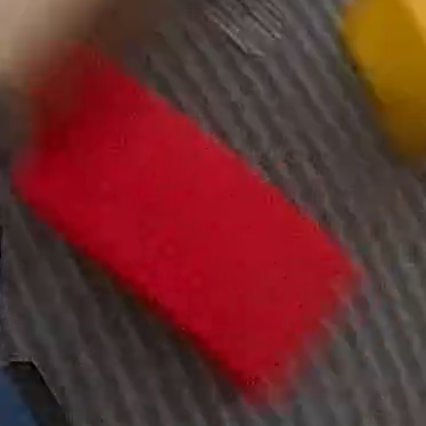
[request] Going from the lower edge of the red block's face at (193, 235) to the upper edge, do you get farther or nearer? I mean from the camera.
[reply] Farther
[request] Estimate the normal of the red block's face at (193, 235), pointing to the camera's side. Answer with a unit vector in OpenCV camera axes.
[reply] (0.16, -0.25, -0.96)
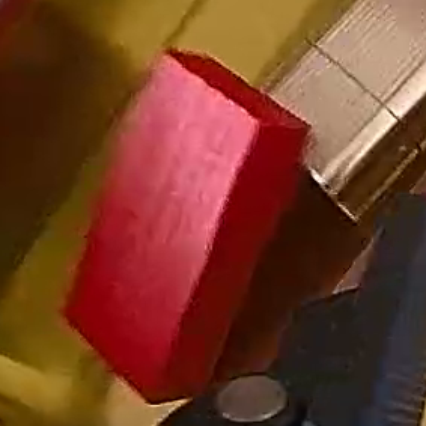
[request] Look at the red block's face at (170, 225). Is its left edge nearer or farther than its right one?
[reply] Farther
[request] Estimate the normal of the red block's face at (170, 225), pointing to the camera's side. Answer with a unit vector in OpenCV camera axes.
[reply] (-0.62, -0.04, -0.79)
